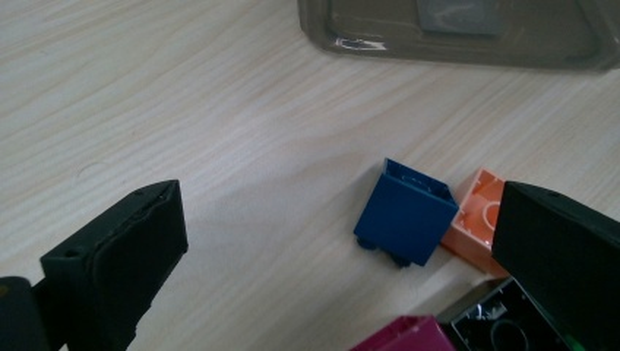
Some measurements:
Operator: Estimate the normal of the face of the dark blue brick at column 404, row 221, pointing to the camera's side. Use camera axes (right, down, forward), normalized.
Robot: x=-0.27, y=0.26, z=-0.93
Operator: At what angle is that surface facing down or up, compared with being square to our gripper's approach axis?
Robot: up by 2 degrees
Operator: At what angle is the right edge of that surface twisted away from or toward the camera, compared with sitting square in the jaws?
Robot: toward by 15 degrees
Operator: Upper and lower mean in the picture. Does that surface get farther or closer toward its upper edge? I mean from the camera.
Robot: closer
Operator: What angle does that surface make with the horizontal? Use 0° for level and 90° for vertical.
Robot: 42 degrees
